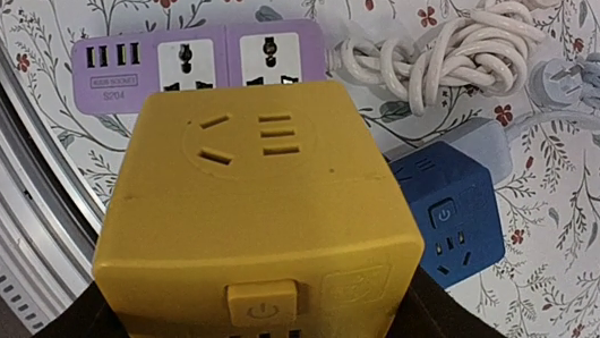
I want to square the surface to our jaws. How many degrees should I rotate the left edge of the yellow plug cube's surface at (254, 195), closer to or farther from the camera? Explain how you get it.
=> Normal (right, down, forward): x=0.05, y=-0.72, z=-0.69
Line between the fingertips: x=0.99, y=-0.04, z=0.10
Result: 0°.
